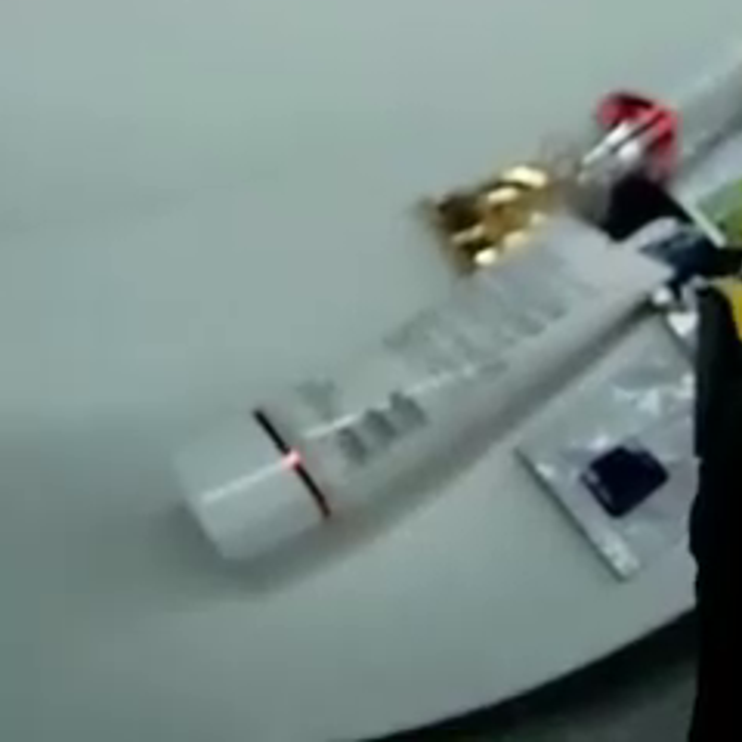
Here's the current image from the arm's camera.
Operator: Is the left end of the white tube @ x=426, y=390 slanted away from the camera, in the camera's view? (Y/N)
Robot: N
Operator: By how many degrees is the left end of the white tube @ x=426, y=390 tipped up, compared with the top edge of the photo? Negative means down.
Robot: -33
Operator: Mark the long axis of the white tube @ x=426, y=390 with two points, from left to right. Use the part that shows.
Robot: x=195, y=515 and x=636, y=231
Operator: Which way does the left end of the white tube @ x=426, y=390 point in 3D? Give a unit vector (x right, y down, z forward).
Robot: (-0.80, 0.48, -0.35)
